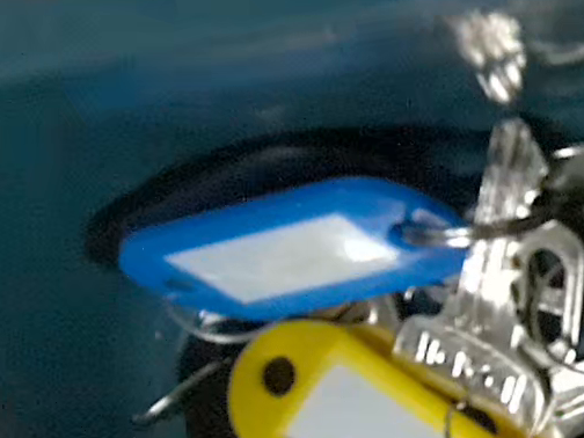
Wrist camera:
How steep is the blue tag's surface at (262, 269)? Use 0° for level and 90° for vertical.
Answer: 23°
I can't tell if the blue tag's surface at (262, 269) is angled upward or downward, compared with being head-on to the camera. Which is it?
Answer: downward
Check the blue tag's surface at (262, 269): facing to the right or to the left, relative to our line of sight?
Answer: to the left
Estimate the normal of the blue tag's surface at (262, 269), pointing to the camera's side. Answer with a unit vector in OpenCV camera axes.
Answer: (-0.41, 0.53, -0.74)
